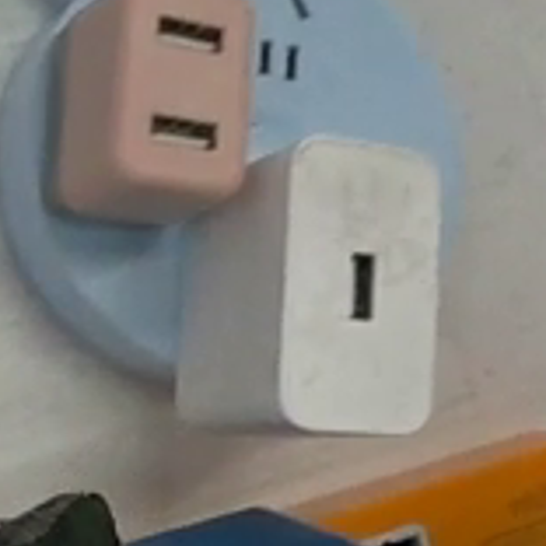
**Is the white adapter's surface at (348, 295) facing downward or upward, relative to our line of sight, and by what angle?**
6° up

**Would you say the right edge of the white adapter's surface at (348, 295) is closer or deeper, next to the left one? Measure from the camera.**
deeper

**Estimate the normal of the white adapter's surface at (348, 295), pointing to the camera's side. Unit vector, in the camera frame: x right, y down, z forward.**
x=0.40, y=-0.11, z=-0.91

